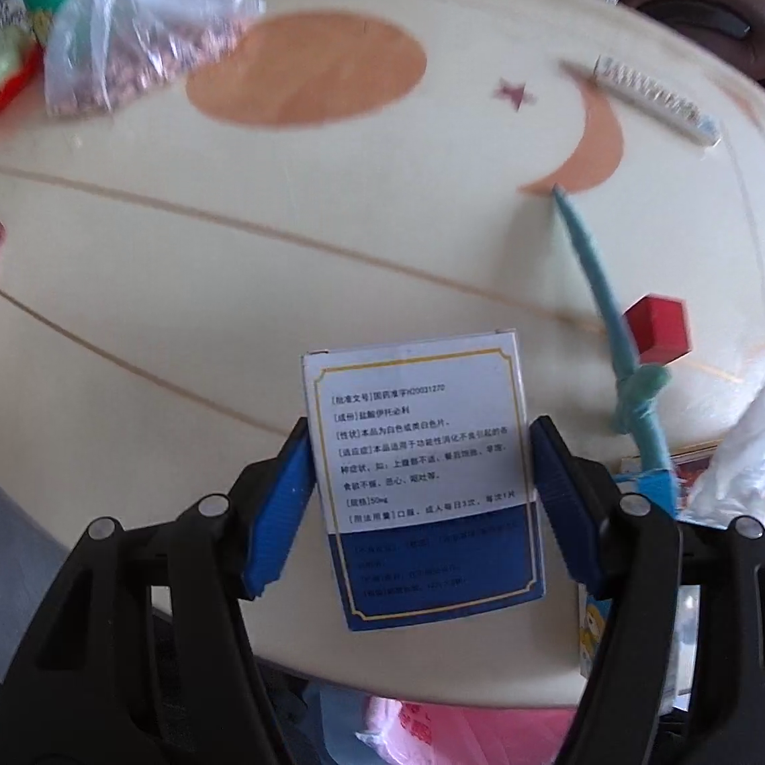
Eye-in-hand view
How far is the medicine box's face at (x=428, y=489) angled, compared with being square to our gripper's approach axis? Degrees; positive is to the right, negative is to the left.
7
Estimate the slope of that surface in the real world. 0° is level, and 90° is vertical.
10 degrees.
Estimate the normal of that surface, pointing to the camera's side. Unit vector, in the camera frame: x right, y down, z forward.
(0.02, -0.04, -1.00)
